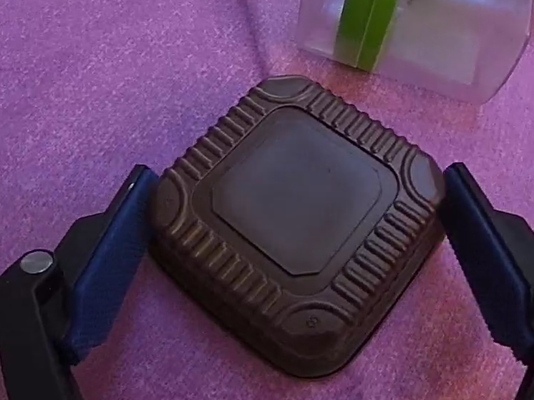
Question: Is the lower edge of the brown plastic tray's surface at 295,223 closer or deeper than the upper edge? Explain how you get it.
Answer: Normal (right, down, forward): x=0.01, y=-0.36, z=-0.93
Result: closer

